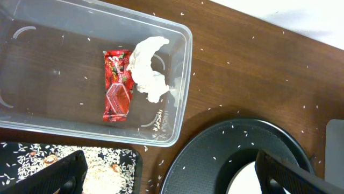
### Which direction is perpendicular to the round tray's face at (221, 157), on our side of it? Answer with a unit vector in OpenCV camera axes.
x=0.22, y=-0.11, z=-0.97

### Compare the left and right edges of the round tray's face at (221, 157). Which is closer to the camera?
Left

